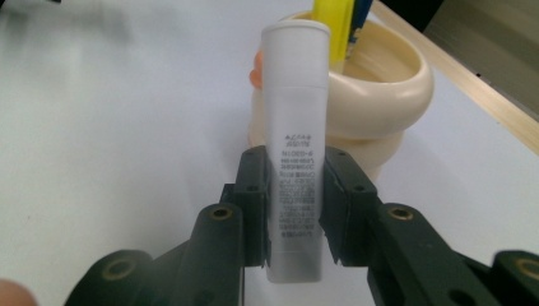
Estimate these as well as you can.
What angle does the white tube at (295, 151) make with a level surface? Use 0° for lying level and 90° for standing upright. 44°.
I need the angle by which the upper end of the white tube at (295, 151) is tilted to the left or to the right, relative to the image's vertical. To the right by 2°.
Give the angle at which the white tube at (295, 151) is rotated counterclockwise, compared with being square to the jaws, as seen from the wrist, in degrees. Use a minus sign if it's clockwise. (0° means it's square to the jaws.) -1
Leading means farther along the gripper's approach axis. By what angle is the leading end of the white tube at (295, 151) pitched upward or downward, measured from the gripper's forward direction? Upward by 74°.
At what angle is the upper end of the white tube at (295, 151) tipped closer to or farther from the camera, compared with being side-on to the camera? Closer to the camera by 2°.
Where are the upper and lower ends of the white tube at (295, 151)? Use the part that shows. (298, 19) and (291, 283)
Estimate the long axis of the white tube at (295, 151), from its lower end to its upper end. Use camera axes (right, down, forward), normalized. x=0.02, y=-1.00, z=-0.04
